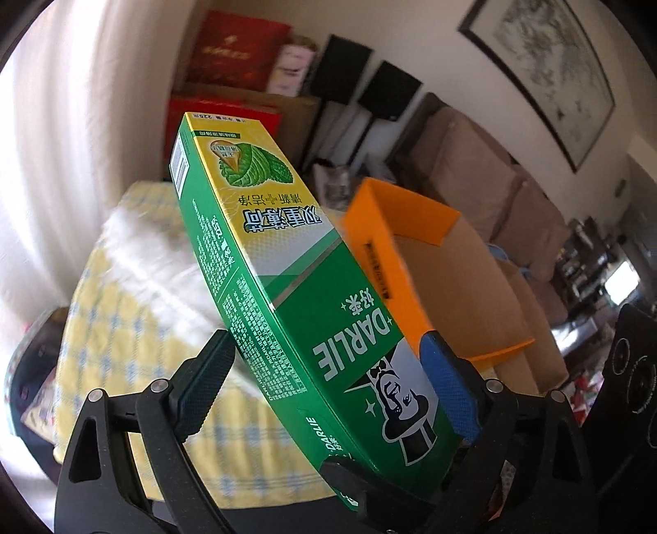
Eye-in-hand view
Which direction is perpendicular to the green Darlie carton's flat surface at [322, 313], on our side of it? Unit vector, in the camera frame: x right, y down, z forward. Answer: (0.47, -0.50, -0.73)
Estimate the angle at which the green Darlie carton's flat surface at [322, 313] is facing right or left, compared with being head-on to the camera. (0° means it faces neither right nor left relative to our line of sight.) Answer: Right by 29°
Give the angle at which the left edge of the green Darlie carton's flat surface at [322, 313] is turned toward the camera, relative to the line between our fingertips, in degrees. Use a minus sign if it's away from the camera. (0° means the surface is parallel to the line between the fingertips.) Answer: 27
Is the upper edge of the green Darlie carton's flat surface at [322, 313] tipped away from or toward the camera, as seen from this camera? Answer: Away from the camera
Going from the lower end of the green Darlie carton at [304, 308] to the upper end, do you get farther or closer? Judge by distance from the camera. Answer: Farther
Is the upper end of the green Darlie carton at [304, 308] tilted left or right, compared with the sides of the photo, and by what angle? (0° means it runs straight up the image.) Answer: Left by 32°
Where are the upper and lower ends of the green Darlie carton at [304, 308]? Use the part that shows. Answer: [193, 109] and [434, 492]
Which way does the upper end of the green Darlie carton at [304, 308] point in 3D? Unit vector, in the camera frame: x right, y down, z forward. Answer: (-0.54, -0.81, 0.22)
